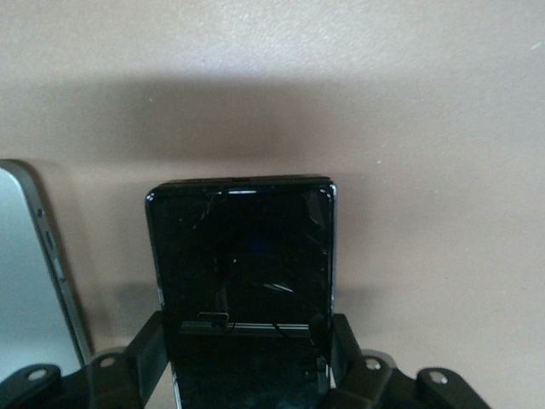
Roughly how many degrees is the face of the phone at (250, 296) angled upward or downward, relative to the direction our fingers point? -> 9° downward
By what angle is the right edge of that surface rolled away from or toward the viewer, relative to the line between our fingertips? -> 1° toward the viewer
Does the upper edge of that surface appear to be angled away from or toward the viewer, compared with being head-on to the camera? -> Toward the viewer
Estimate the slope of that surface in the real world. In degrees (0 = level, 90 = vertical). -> 5°
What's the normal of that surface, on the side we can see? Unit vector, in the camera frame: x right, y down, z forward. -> (-0.02, 0.27, -0.96)
